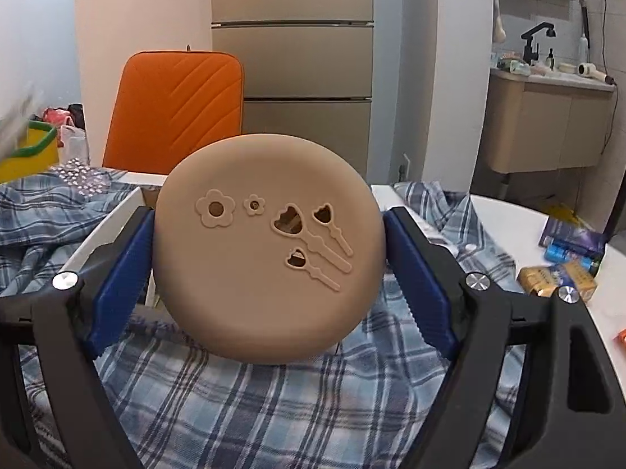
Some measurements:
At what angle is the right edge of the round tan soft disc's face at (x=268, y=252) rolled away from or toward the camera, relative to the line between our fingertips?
0 degrees
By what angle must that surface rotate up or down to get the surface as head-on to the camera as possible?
turn it 6 degrees down
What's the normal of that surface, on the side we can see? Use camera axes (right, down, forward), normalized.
[0.12, -0.15, -0.98]
